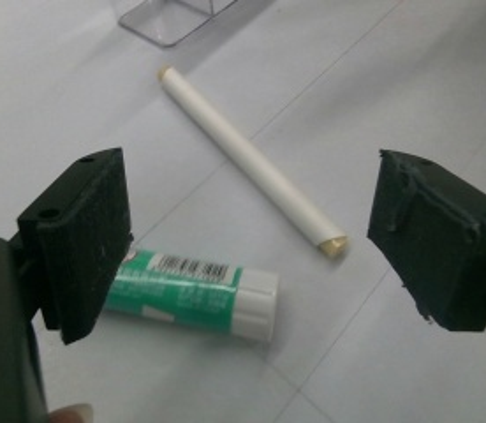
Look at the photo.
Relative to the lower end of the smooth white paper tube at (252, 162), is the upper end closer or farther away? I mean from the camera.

Farther away.

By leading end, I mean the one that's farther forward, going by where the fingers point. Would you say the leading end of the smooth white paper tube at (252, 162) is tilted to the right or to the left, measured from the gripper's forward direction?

To the left.

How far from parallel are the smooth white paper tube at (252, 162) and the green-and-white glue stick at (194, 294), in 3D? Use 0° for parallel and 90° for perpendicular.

40°.

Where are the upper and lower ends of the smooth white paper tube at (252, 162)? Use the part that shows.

(160, 69) and (340, 252)

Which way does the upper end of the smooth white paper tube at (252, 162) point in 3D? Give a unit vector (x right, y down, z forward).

x=-0.59, y=-0.67, z=0.45

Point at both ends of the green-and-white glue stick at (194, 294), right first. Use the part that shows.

(275, 314) and (112, 274)

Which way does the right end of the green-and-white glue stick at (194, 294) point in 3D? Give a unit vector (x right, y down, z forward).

x=0.97, y=0.19, z=-0.15

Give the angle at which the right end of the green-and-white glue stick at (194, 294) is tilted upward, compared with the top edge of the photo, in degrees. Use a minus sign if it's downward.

-14

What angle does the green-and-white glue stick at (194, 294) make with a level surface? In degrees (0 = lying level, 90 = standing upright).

1°.

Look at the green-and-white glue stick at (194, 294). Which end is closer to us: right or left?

The right end.

